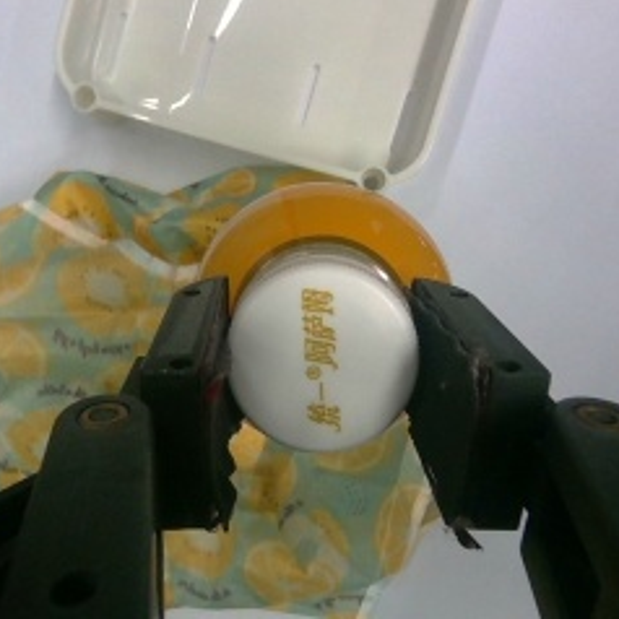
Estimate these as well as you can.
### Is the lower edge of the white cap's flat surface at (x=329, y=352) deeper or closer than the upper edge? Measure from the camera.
deeper

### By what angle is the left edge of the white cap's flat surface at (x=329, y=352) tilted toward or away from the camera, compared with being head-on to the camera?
2° toward

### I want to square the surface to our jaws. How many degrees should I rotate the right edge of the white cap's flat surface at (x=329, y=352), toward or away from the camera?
turn it 4° away from the camera

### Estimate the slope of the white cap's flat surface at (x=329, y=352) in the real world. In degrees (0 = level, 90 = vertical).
6°

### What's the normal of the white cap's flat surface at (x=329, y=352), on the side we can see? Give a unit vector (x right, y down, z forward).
[0.00, 0.21, -0.98]

